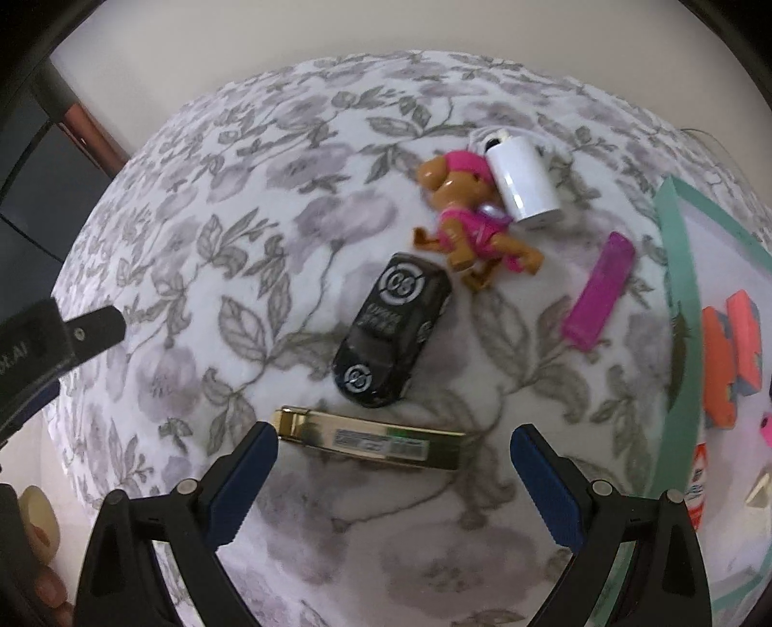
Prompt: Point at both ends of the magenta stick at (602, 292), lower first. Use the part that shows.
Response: (573, 346) and (626, 237)

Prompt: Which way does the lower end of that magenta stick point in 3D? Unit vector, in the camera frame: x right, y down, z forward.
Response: (-0.65, 0.75, -0.15)

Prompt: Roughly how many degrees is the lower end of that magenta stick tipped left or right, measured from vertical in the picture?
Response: 26 degrees left

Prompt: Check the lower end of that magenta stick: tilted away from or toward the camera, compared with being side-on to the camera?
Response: toward

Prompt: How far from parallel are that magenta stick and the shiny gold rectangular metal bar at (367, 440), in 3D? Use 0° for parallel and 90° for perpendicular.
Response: 58 degrees

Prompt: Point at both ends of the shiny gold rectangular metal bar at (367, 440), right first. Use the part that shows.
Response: (464, 454) and (271, 419)

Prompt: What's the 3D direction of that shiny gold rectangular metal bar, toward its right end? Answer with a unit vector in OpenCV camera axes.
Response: (0.98, 0.13, -0.11)

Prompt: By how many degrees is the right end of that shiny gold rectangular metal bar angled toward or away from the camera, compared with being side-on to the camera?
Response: 7 degrees toward

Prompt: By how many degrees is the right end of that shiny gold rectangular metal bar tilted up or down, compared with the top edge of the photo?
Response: 10 degrees down

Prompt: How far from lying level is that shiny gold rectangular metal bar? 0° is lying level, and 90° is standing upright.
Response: 7 degrees

